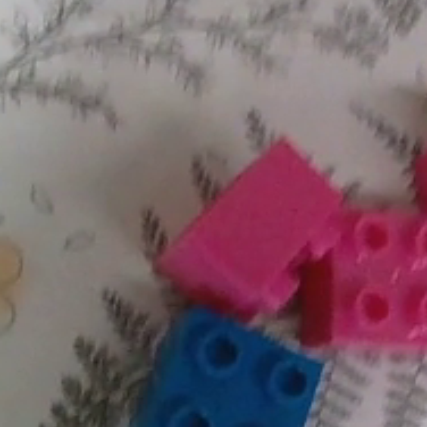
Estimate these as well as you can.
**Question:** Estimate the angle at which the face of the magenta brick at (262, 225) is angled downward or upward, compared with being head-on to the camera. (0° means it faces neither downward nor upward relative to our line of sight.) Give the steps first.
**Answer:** Normal (right, down, forward): x=0.27, y=-0.25, z=-0.93
Result: 14 deg upward

